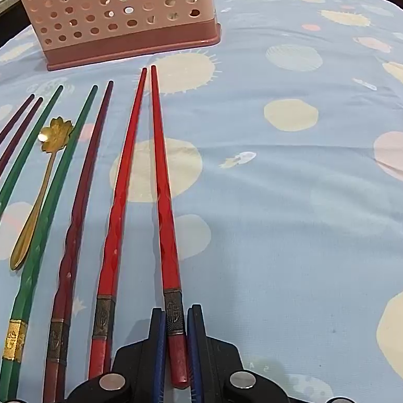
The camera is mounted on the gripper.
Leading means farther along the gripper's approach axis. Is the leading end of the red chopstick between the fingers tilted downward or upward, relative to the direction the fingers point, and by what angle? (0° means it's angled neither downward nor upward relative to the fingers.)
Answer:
up by 41°
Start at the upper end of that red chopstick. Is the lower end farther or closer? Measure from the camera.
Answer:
closer
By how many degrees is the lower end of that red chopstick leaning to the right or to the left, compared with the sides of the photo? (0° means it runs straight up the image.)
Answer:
right by 5°
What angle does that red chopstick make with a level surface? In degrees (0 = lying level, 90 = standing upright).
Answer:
1°
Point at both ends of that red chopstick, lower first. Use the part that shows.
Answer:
(182, 388) and (152, 65)
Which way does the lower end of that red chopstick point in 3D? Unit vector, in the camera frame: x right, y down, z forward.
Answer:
[0.14, 0.75, -0.64]
